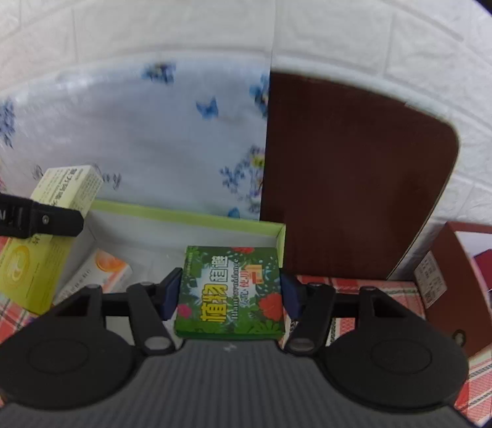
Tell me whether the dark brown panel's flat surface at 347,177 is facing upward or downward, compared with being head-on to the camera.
downward
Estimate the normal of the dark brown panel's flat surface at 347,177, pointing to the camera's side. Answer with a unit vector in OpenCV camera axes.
x=-0.10, y=0.62, z=-0.78
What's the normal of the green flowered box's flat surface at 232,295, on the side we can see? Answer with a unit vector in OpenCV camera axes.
x=0.06, y=-0.67, z=-0.74
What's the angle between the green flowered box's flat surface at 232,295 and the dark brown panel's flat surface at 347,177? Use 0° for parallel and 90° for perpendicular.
81 degrees
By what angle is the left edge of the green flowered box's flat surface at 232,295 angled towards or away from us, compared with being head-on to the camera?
towards us by 1 degree
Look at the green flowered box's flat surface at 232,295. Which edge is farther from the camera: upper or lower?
the upper edge
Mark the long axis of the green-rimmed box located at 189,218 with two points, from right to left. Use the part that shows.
287,231 and 91,204
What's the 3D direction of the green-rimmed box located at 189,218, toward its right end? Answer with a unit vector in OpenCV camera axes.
x=0.99, y=0.12, z=-0.06
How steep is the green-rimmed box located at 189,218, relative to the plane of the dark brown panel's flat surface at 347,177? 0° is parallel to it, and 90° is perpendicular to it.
2 degrees
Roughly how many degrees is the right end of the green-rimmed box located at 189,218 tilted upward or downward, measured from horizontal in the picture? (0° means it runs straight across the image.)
downward by 8 degrees
